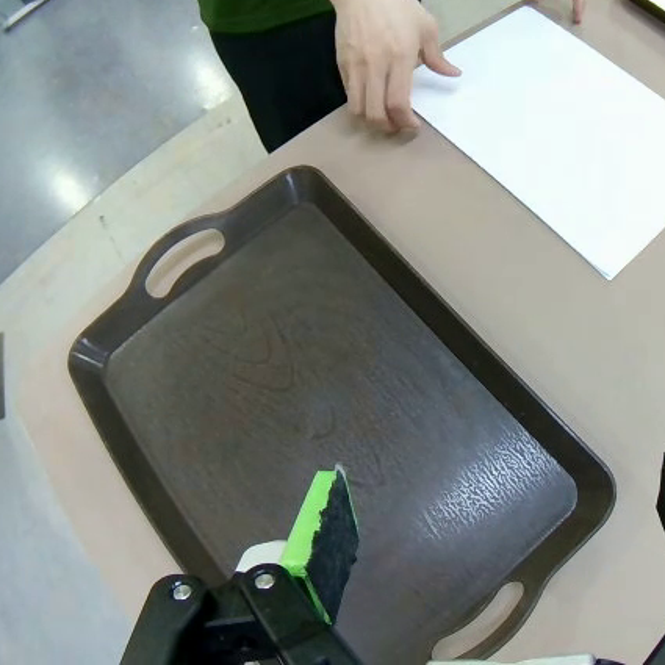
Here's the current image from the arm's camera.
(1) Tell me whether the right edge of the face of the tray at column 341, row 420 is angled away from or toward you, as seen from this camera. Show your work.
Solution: Normal (right, down, forward): x=-0.19, y=-0.33, z=-0.93
Result: toward
